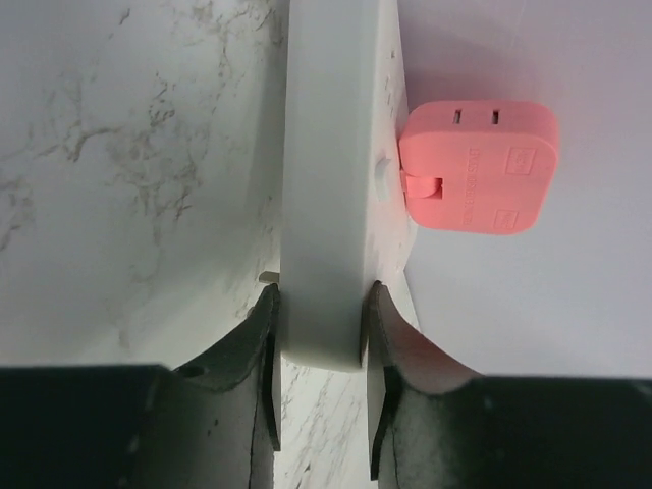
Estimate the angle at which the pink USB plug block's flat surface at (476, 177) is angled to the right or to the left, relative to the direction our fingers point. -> 14 degrees to the left
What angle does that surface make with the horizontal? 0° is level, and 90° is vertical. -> 74 degrees
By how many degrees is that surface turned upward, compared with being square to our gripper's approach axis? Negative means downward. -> -5
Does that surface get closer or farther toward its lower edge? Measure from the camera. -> farther
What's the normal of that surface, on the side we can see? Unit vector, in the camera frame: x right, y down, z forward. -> x=-0.25, y=0.80, z=-0.55
